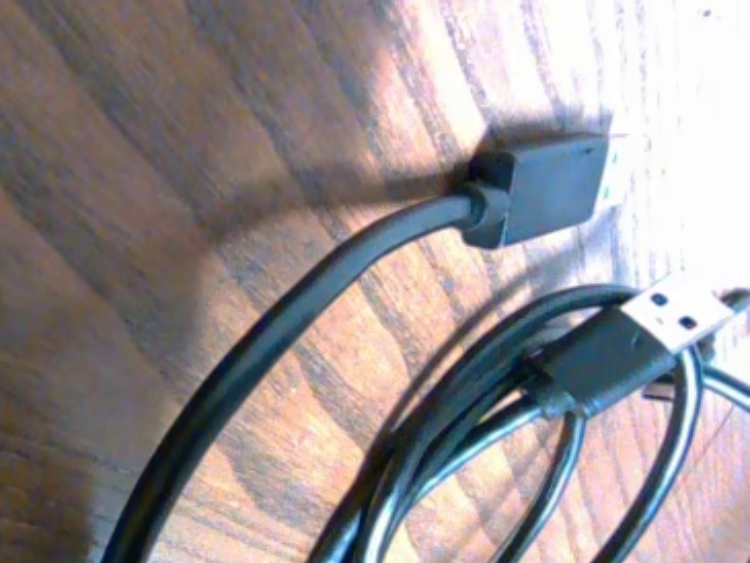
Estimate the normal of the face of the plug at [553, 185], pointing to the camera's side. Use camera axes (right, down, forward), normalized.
[0.77, 0.36, -0.53]

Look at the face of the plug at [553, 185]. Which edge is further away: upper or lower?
lower

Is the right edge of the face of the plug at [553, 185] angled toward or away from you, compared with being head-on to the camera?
away

